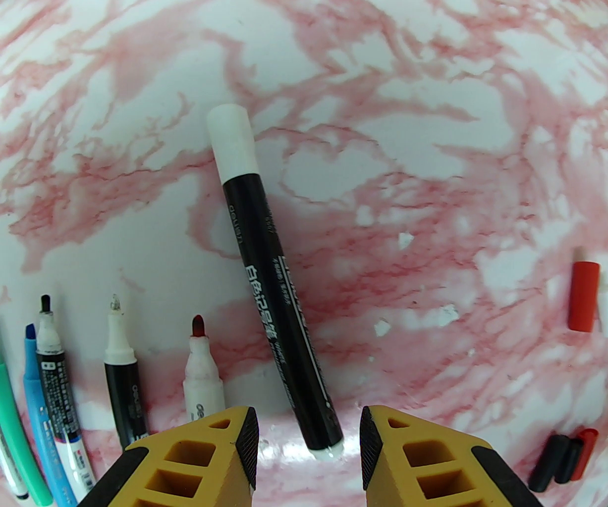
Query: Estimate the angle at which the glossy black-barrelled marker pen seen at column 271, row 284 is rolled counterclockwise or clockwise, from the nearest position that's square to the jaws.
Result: Counterclockwise by 20°
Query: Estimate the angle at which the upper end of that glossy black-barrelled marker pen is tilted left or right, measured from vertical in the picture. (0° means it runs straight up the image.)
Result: Left by 17°
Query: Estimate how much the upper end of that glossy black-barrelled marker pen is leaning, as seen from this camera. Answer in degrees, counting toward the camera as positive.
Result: 0
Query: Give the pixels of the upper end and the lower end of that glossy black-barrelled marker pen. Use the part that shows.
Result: column 221, row 105 and column 331, row 458
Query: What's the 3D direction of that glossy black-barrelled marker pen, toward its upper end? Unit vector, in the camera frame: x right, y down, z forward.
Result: (-0.30, -0.95, 0.06)
